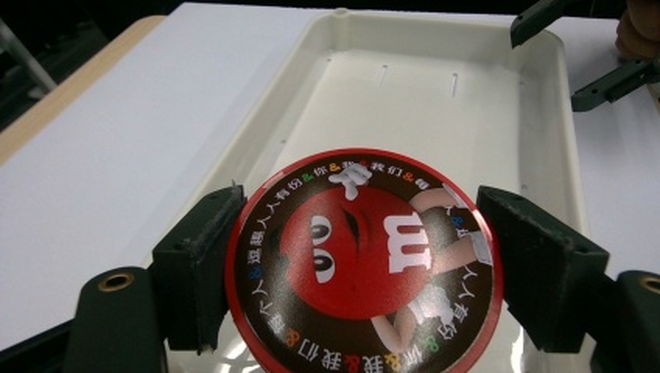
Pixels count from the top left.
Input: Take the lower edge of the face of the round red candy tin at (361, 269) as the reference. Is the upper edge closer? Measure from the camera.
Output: no
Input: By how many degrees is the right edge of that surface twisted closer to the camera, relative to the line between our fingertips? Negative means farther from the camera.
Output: 0
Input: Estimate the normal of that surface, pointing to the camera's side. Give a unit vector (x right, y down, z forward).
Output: (-0.01, -0.48, -0.88)
